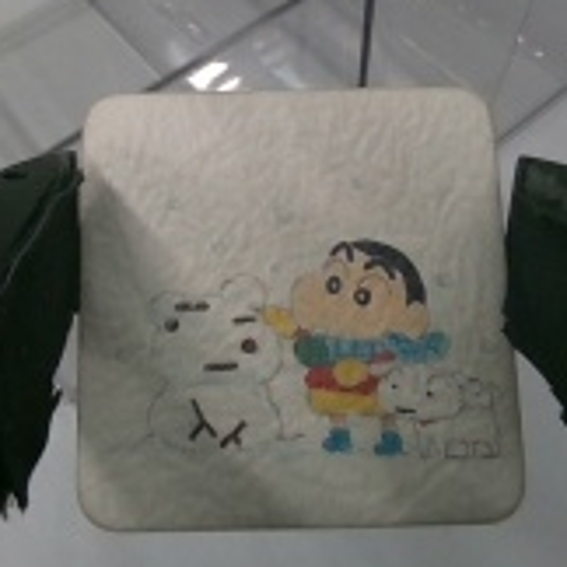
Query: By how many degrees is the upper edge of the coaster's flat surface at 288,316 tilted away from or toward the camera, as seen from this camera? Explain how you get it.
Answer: Normal (right, down, forward): [0.02, -0.19, -0.98]
Result: Away from the camera by 8°.
